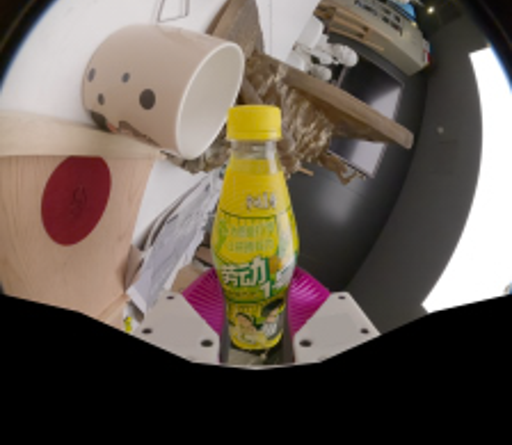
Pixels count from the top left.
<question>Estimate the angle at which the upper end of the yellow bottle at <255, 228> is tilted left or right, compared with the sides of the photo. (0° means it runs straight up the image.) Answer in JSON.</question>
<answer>{"direction": "none", "degrees": 0}</answer>
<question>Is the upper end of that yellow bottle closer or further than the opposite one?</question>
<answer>Closer</answer>
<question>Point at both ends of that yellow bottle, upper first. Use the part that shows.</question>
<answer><256, 105> and <254, 348></answer>
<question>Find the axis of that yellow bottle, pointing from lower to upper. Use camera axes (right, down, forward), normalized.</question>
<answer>(0.01, -0.95, -0.30)</answer>
